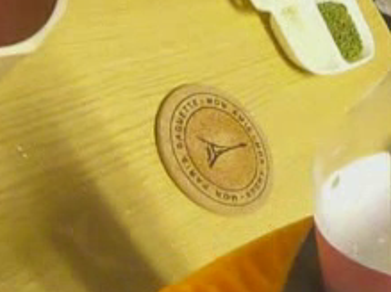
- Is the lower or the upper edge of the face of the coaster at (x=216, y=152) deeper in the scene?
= The upper edge
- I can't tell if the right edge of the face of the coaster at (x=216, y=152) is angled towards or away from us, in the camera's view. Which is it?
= Away from us
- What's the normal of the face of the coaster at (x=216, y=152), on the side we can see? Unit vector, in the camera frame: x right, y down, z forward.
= (0.61, -0.31, -0.73)
